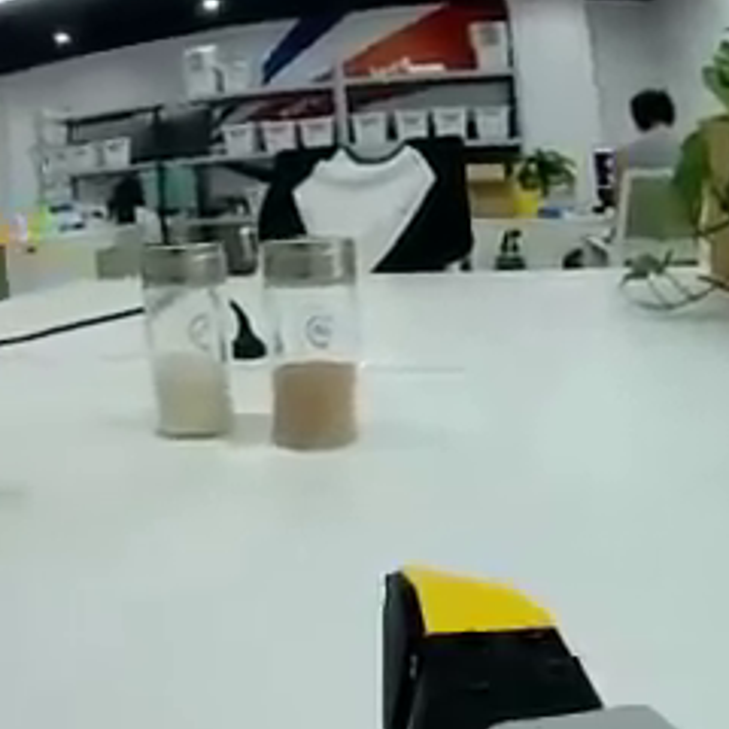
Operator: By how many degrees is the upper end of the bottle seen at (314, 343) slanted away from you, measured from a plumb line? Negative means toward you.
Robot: 1
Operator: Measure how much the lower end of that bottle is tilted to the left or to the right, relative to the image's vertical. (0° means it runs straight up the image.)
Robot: to the right by 4 deg
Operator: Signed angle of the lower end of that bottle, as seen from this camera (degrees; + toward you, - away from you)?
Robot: -13
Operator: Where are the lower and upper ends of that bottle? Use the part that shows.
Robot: (319, 448) and (306, 238)
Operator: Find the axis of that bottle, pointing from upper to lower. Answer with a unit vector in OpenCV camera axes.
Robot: [0.05, 0.96, 0.26]
